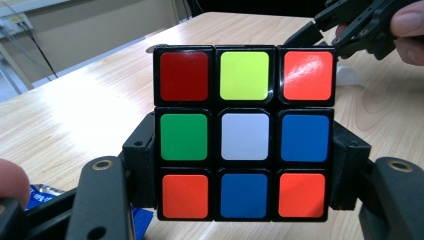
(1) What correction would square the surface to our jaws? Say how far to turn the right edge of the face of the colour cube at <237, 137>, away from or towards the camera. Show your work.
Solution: Normal (right, down, forward): x=-0.03, y=0.06, z=-1.00
Line between the fingertips: x=1.00, y=0.01, z=0.00
Result: Turn it 2° away from the camera
